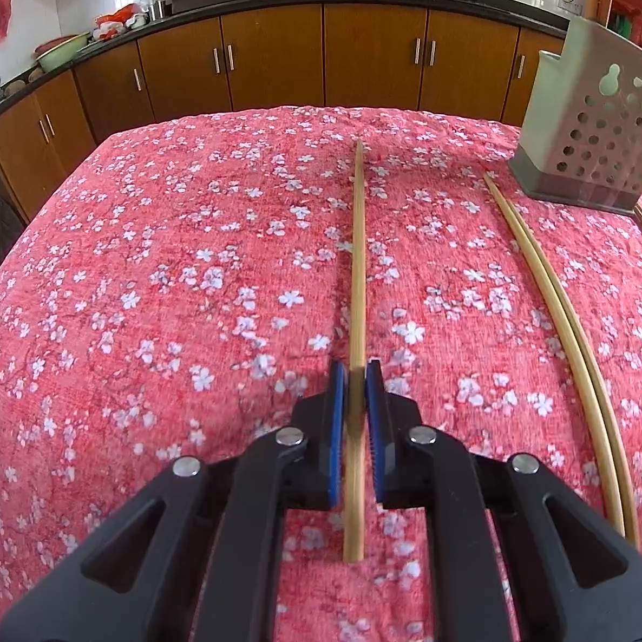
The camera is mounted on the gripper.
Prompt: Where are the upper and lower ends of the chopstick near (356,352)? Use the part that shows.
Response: (359,139) and (352,562)

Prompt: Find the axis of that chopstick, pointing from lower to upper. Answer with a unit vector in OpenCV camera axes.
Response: [0.08, -0.82, 0.56]

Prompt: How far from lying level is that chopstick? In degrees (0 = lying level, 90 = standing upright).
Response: 1°

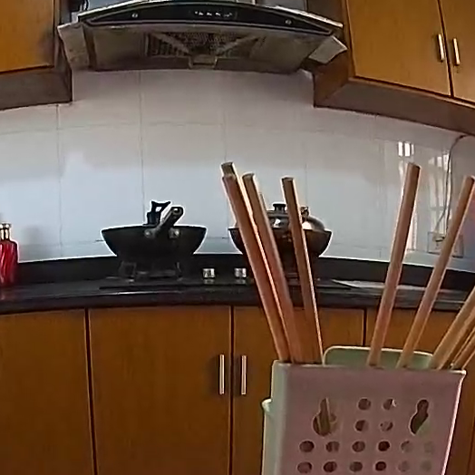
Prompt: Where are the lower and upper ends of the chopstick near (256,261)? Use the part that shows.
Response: (285,361) and (224,163)

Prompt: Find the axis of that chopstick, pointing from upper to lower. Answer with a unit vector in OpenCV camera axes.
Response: [0.27, 0.90, 0.35]

